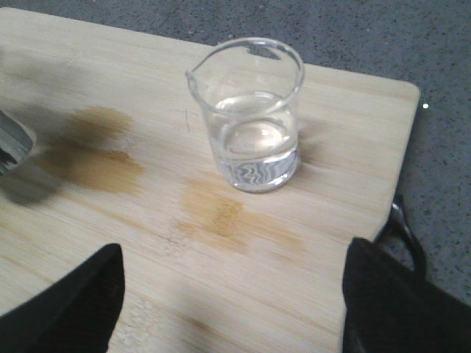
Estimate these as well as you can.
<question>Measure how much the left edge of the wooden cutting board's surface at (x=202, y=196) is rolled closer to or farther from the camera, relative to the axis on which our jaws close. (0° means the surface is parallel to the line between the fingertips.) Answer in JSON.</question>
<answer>{"direction": "farther", "degrees": 6}</answer>
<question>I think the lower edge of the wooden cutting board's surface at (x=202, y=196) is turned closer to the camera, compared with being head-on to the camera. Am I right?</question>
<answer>yes</answer>
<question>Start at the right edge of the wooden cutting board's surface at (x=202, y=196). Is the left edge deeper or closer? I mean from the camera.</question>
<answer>deeper</answer>
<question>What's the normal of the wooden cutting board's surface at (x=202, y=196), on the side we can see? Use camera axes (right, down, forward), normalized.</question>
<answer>x=-0.12, y=-0.59, z=-0.80</answer>
